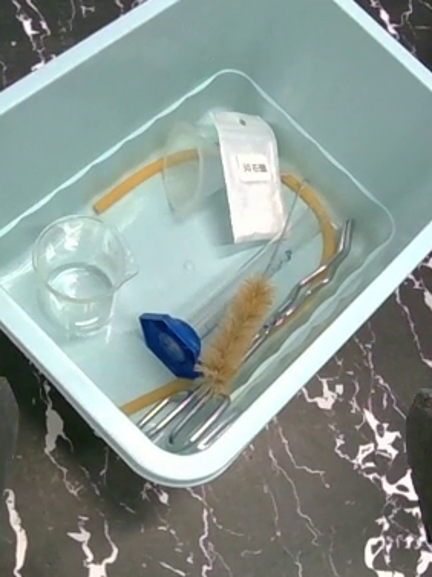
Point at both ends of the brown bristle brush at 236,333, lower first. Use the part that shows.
208,389 and 264,277
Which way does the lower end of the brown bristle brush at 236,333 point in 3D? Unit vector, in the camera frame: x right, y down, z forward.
x=-0.41, y=0.73, z=-0.55
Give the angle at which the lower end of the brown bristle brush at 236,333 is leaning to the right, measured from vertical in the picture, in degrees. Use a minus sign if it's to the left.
-27
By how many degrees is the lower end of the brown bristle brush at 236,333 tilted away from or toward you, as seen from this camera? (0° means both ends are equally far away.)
31° toward
